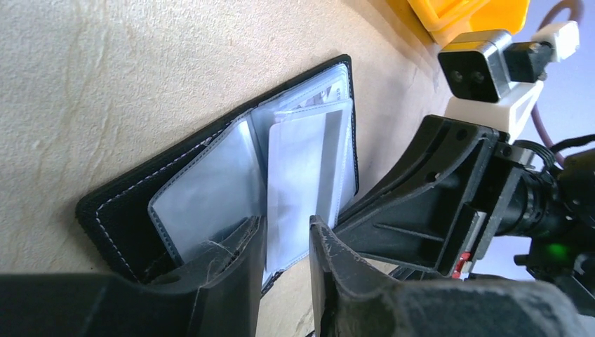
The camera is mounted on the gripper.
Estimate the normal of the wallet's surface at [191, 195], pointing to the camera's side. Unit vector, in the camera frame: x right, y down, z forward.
x=0.76, y=0.16, z=-0.63

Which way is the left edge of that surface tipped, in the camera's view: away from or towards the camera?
Towards.

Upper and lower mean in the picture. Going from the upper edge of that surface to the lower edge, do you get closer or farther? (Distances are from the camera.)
Farther.

